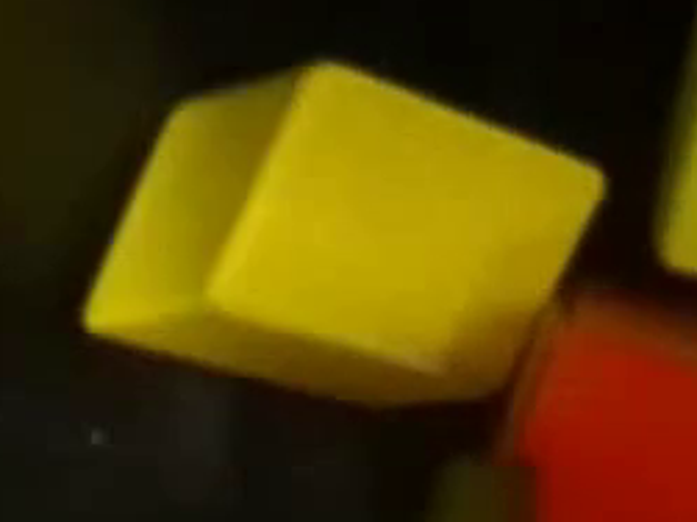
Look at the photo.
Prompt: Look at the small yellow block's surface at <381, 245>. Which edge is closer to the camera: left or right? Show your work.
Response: Normal (right, down, forward): x=0.20, y=0.31, z=-0.93
Result: the left edge

